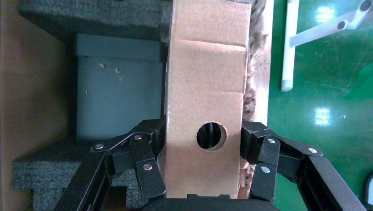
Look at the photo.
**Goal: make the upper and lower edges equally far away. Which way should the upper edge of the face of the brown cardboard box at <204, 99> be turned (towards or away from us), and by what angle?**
Turn it away from us by 1 deg

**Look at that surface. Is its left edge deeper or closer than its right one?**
Closer

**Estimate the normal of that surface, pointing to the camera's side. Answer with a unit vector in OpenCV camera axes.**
x=0.10, y=0.04, z=-0.99

